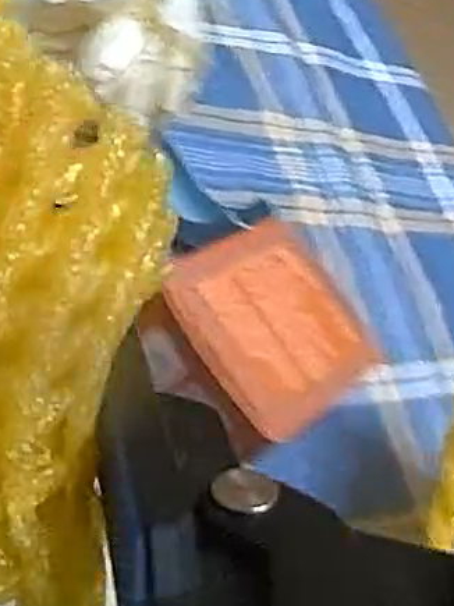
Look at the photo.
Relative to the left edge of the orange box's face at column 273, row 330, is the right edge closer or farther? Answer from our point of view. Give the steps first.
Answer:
Normal (right, down, forward): (0.55, -0.46, -0.69)
Result: Farther
